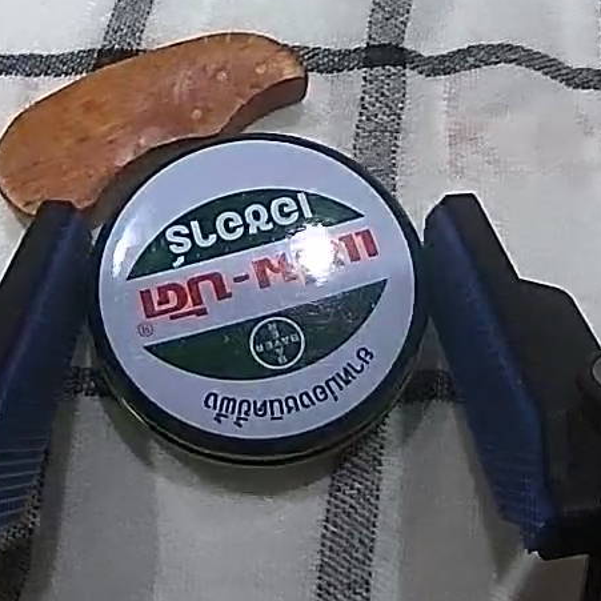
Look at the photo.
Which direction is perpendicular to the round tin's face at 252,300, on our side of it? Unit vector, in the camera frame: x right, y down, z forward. x=0.05, y=-0.28, z=-0.96
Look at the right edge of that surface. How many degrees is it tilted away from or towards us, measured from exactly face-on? 0 deg
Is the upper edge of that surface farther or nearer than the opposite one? farther
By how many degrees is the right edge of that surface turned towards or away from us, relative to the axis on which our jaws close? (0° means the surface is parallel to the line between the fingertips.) 0 deg
